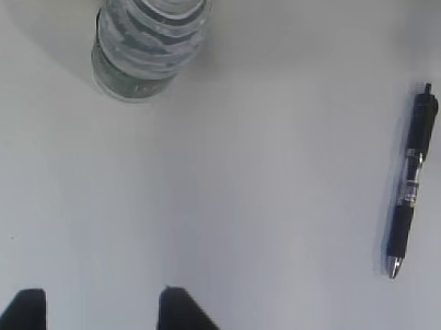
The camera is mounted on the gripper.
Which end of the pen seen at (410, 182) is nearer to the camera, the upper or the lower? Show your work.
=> Ends: upper (431, 84); lower (389, 277)
Axis, lower to upper (right, down, forward): (0.21, -0.97, 0.12)
Result: Lower
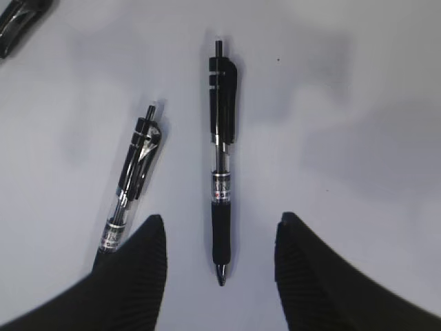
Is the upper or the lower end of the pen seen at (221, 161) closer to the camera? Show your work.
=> Ends: lower (220, 285); upper (223, 40)
Axis, upper to lower (right, down, forward): (-0.01, 0.98, 0.19)
Result: Upper
